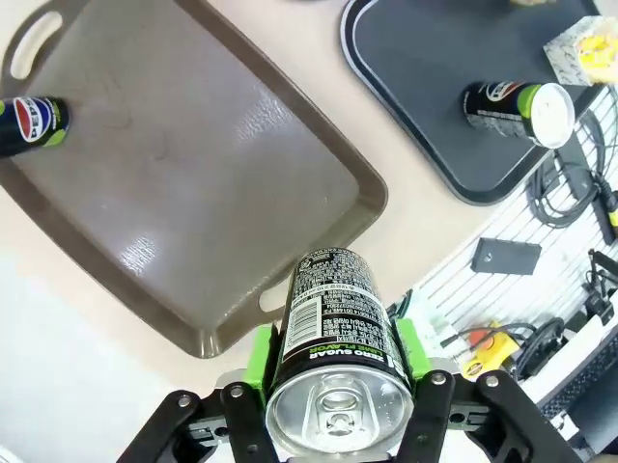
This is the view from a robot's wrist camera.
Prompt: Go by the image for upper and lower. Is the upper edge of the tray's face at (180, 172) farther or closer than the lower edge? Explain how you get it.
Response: Normal (right, down, forward): [0.09, 0.37, -0.92]
Result: Closer.

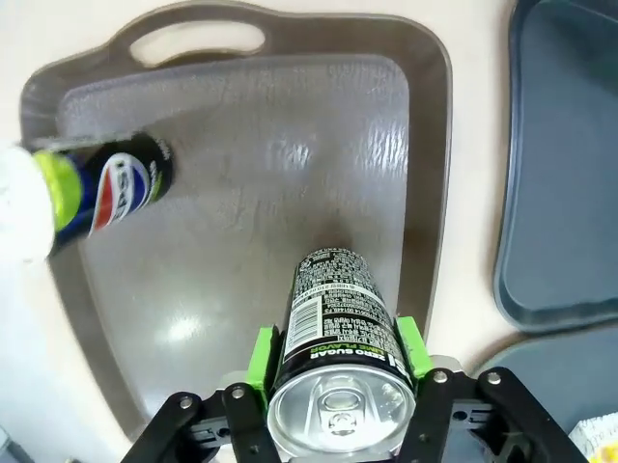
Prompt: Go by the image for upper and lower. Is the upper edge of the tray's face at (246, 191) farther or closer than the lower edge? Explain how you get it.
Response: Normal (right, down, forward): [-0.06, 0.36, -0.93]
Result: Closer.

